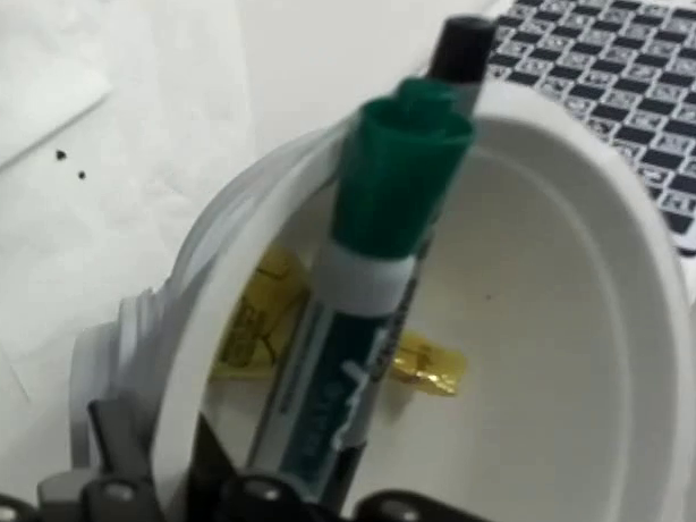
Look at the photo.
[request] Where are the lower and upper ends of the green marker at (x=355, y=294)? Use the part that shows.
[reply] (x=283, y=489) and (x=434, y=81)
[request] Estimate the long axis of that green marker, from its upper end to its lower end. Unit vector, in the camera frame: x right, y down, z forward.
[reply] (-0.27, 0.87, 0.41)
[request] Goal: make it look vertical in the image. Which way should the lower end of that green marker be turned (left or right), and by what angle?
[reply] Turn it right by 20 degrees.
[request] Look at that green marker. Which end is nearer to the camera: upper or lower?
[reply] Upper.
